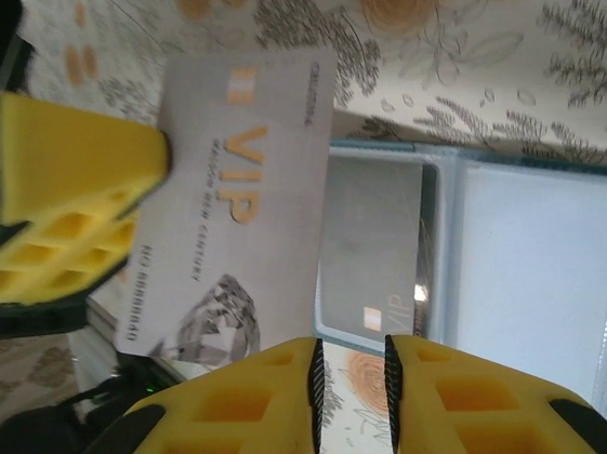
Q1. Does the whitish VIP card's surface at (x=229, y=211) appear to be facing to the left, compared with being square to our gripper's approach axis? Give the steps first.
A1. Normal (right, down, forward): (-0.40, -0.10, -0.91)
Fingers: (0.09, -0.49, 0.87)
Result: yep

